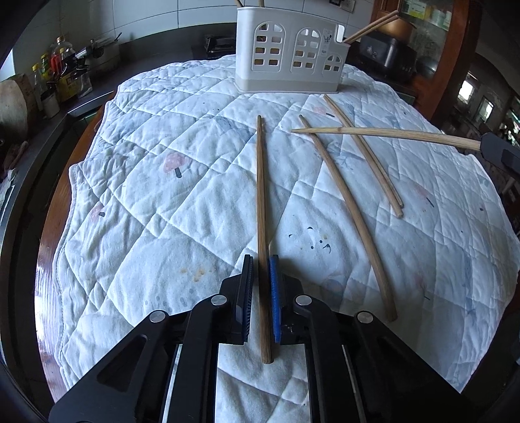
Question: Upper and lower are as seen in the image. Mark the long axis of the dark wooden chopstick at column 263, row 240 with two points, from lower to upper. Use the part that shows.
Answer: column 266, row 363 and column 259, row 115

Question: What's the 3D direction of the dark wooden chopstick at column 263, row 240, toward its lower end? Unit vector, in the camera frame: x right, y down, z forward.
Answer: (0.02, 0.83, -0.56)

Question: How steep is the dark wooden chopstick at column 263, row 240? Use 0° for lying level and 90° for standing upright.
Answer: 0°

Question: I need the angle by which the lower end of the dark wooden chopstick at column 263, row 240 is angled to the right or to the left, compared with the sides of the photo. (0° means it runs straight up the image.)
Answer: right by 2°

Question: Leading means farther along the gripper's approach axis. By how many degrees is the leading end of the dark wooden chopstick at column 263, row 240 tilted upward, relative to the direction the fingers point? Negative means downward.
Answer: 40

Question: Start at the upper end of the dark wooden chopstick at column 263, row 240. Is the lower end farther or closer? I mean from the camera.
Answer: closer

